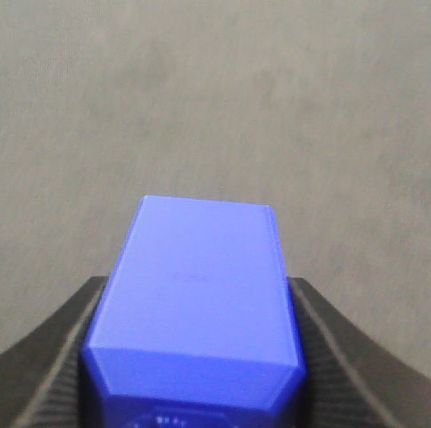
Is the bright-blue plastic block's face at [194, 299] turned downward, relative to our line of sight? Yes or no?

no

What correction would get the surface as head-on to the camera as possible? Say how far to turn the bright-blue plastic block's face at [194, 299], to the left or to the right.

turn it to the left by 5°

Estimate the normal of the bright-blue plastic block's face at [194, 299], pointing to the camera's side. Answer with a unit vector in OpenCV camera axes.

x=0.07, y=-0.89, z=-0.45

